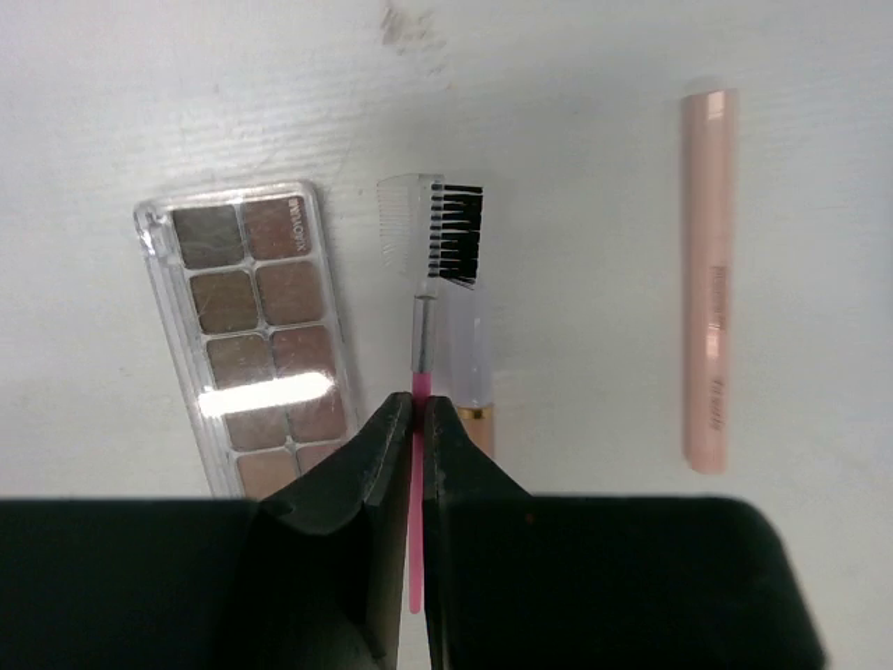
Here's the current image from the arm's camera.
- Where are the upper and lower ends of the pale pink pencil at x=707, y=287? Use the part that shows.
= x=709, y=92 and x=704, y=472
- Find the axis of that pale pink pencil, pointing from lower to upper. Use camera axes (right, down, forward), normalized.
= x=-0.13, y=-0.94, z=-0.30
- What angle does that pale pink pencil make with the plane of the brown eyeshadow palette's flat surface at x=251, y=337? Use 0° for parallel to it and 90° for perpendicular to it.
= 0 degrees
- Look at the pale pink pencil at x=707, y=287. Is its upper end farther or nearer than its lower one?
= nearer
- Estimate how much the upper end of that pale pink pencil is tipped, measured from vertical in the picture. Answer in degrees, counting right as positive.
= 1
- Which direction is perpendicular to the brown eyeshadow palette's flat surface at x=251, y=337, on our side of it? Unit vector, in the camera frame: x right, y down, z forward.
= x=0.06, y=0.30, z=-0.95
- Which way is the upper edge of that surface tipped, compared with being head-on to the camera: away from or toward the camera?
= toward
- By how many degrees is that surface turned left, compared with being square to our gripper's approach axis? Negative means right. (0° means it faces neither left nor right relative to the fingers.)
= -4
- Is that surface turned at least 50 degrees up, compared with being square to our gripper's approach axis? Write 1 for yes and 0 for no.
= 0
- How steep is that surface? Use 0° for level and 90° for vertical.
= 2 degrees
